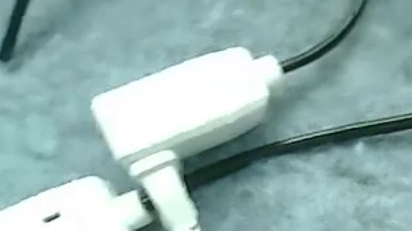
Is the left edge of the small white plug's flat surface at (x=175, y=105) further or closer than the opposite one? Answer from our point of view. Further
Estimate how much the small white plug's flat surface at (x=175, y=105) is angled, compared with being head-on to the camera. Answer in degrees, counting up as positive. 16
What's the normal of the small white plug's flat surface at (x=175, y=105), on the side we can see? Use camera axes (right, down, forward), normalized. (-0.15, -0.25, -0.96)
